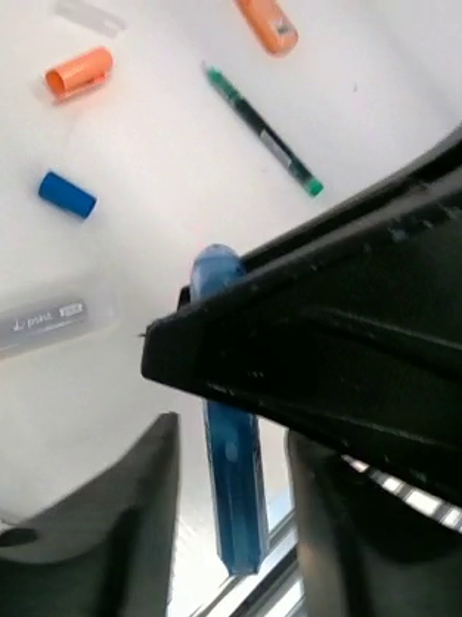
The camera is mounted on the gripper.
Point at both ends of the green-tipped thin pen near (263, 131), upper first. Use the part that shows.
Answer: (204, 64) and (318, 193)
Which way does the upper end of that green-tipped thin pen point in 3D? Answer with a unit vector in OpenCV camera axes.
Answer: (-0.67, -0.74, 0.02)
